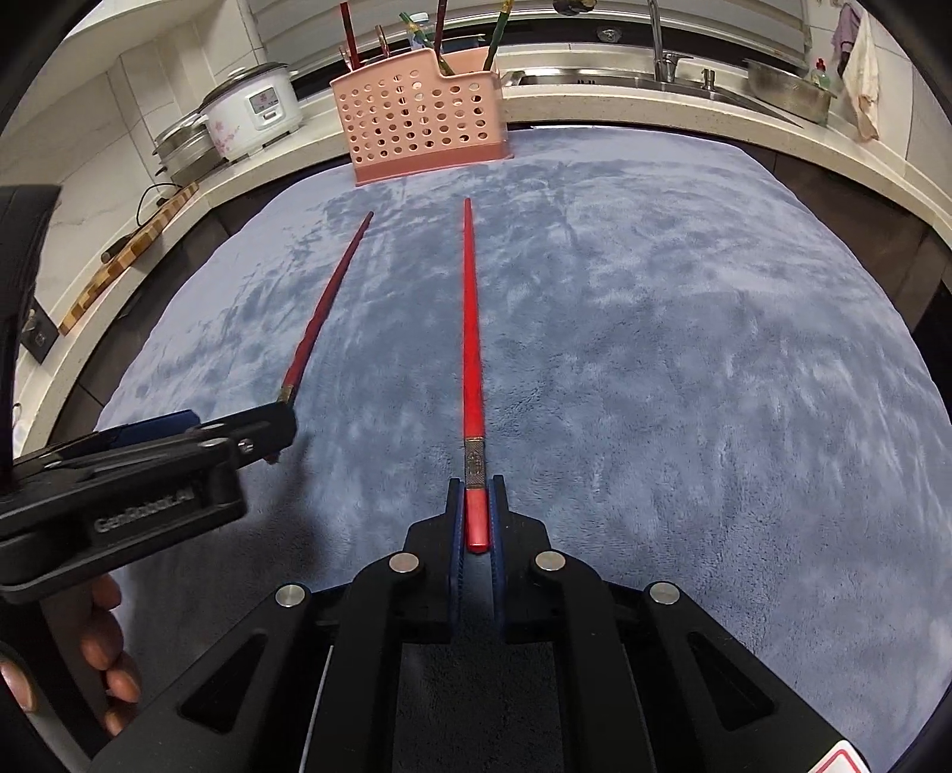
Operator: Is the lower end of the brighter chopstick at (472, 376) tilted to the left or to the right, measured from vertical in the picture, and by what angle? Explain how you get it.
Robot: Ends: lower (477, 554); upper (468, 198)
Result: 2° right
